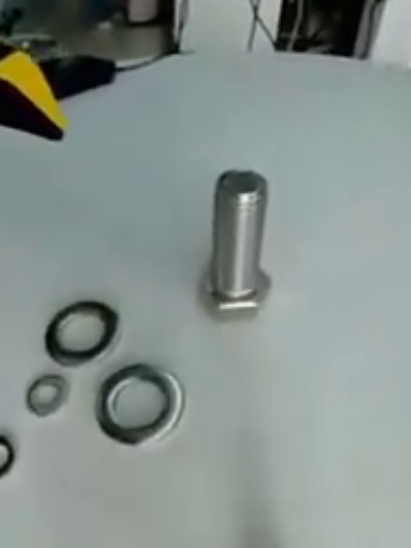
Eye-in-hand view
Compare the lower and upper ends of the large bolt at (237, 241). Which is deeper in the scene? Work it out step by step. Ends: upper (240, 170); lower (235, 312)
Axis, lower to upper (right, down, forward): (-0.03, -0.71, -0.70)
Result: lower
